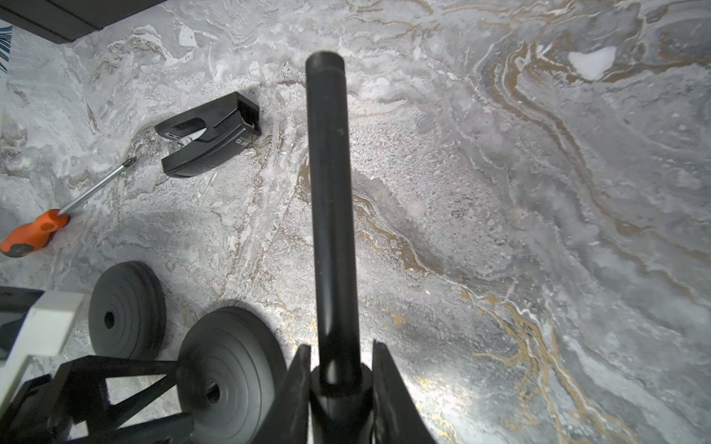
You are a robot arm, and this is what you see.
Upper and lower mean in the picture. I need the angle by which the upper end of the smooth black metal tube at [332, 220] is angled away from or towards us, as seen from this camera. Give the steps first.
Ends: upper [326, 51]; lower [338, 392]
Axis, lower to upper (right, down, forward): [-0.03, -1.00, -0.04]
Result: towards by 2°

